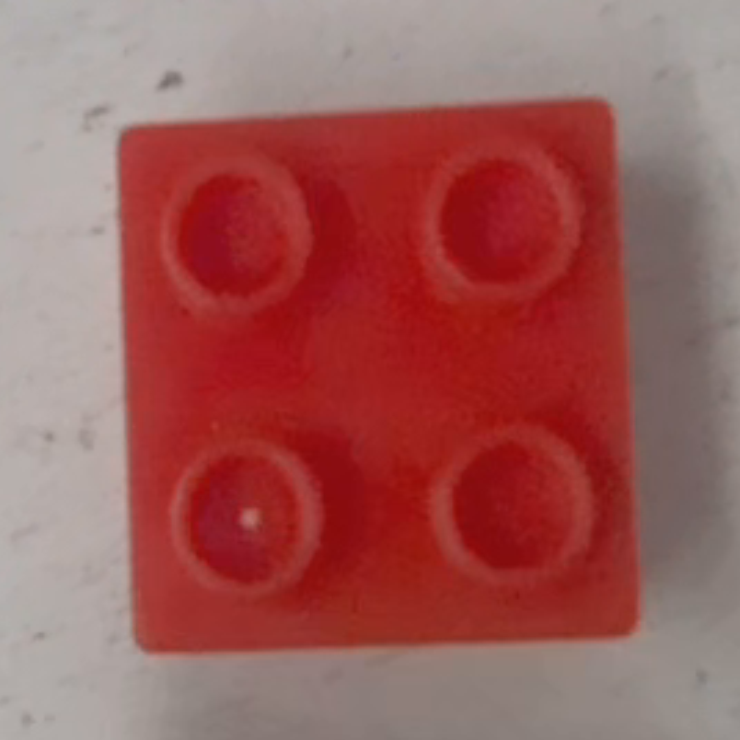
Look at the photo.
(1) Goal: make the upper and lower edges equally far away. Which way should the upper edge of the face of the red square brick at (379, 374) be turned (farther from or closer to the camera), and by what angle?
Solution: Turn it closer to the camera by 3°.
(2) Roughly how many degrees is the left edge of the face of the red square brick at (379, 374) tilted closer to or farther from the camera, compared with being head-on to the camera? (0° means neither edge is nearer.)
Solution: Closer to the camera by 5°.
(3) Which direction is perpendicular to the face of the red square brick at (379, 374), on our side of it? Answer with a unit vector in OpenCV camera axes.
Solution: [0.08, -0.05, -1.00]
